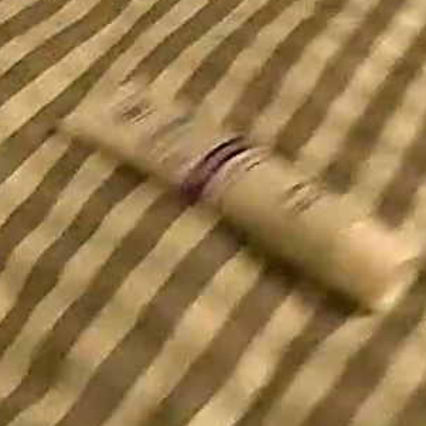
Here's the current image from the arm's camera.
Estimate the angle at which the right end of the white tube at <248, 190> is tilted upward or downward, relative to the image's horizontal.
32° down

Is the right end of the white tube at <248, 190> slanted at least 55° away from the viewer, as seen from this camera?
Nope

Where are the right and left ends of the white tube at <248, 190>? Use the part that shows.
<406, 293> and <84, 95>

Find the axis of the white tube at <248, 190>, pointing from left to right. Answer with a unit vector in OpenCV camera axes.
x=0.72, y=0.48, z=-0.50

